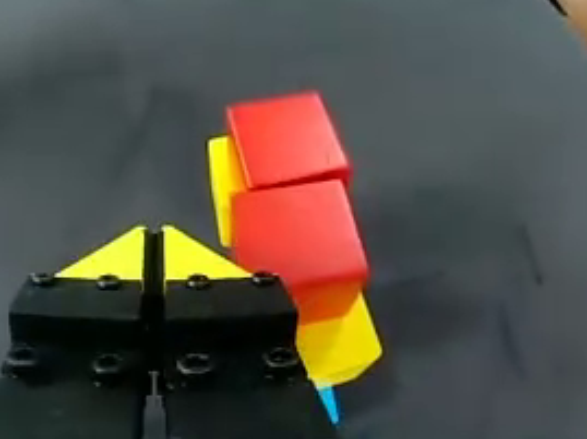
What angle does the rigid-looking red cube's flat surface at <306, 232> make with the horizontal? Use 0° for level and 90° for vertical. 2°
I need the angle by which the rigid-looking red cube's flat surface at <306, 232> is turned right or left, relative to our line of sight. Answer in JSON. {"direction": "right", "degrees": 5}
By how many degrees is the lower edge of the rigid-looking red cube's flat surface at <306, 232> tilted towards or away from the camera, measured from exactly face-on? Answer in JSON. {"direction": "towards", "degrees": 28}
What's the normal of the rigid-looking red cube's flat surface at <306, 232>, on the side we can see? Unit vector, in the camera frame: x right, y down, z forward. (0.05, -0.49, -0.87)
